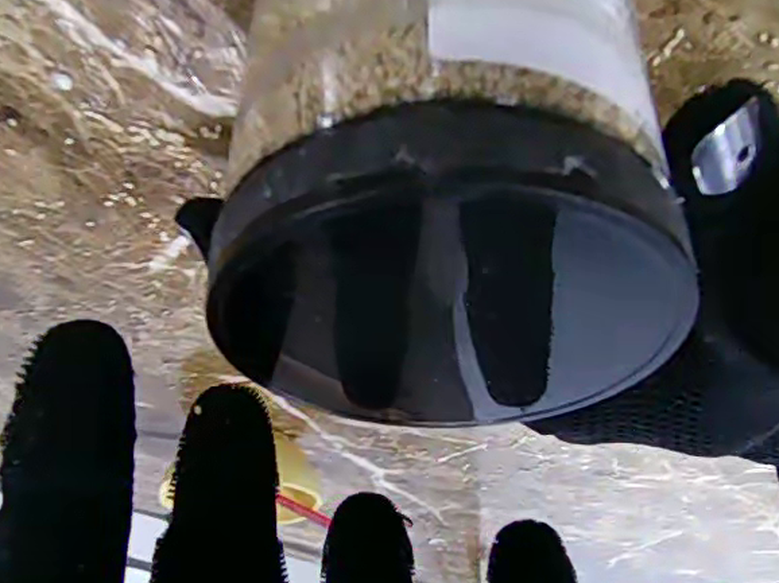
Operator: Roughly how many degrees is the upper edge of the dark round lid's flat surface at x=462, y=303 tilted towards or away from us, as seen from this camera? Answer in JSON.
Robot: {"direction": "towards", "degrees": 47}
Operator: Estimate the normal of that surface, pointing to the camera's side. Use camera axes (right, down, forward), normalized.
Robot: x=-0.01, y=0.72, z=-0.69
